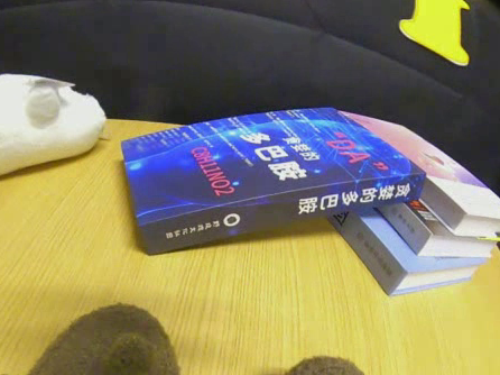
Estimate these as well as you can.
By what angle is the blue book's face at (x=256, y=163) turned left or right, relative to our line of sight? left by 4°
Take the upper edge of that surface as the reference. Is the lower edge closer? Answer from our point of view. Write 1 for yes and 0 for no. 1
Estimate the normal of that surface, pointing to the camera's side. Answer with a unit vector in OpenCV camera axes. [-0.04, -0.80, -0.60]
